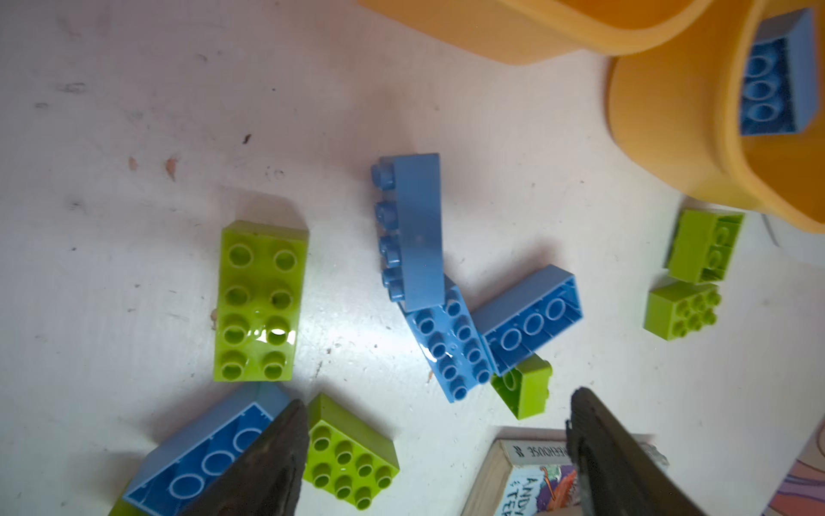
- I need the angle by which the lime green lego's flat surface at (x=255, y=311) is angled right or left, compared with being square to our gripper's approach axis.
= right by 19°
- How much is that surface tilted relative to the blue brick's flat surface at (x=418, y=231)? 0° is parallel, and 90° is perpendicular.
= 2°
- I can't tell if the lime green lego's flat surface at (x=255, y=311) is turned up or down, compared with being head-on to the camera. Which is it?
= down
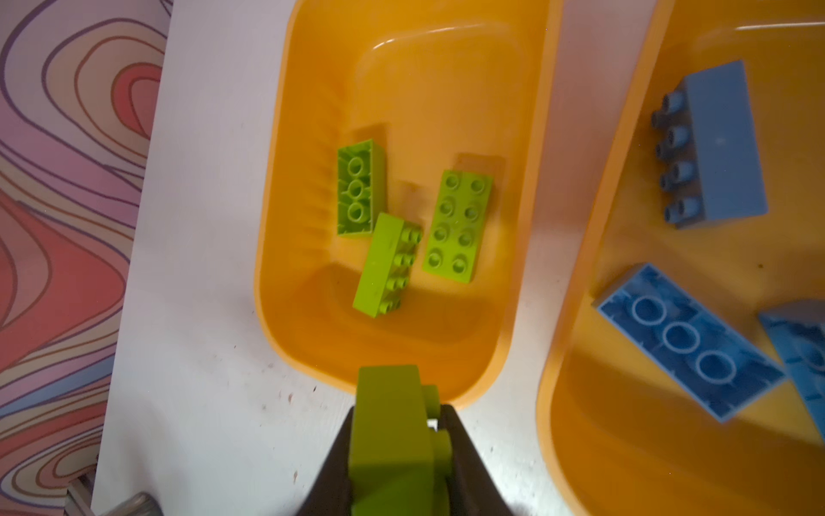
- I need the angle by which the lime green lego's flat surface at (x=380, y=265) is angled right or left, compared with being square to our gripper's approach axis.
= left by 27°
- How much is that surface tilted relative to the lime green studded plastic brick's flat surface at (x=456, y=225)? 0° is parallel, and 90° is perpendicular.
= 1°
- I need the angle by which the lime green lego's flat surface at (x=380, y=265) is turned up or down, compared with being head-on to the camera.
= 0°
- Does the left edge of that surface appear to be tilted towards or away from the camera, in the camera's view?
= away
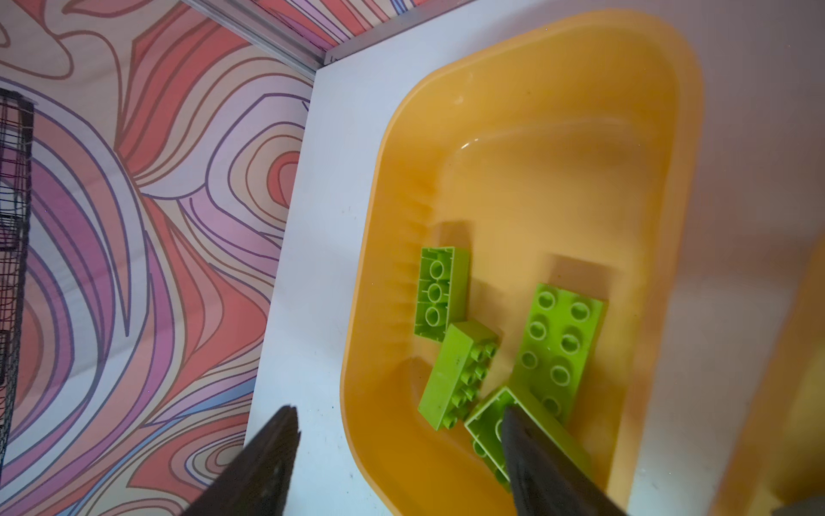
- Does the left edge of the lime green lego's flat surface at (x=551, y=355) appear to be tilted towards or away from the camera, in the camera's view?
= away
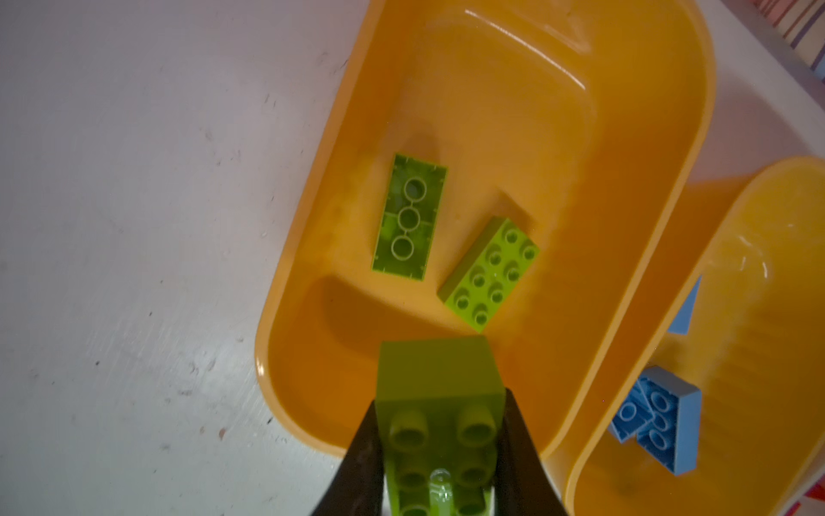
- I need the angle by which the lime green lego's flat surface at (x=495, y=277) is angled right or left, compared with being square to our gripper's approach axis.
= right by 9°
